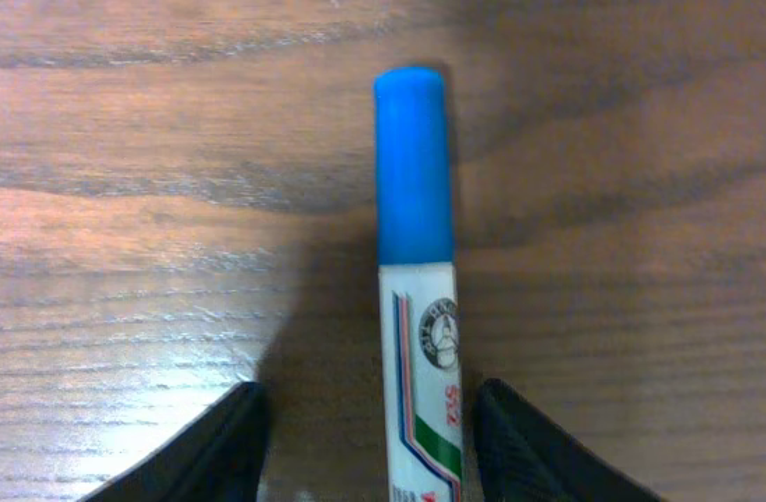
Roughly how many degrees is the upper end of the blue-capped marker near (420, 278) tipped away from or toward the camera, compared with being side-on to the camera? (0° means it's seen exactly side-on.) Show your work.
Ends: upper (413, 67); lower (427, 501)
Axis, lower to upper (right, down, forward): x=-0.03, y=-0.99, z=0.10
Result: away by 2 degrees
